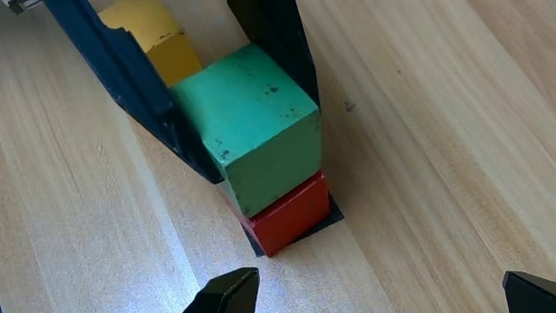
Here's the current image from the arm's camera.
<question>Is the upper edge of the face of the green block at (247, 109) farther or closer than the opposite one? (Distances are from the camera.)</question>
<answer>farther</answer>
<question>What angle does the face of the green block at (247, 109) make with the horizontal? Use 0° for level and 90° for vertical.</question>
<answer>2°</answer>
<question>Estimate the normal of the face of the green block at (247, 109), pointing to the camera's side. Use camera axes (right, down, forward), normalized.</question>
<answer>[-0.15, -0.58, -0.80]</answer>
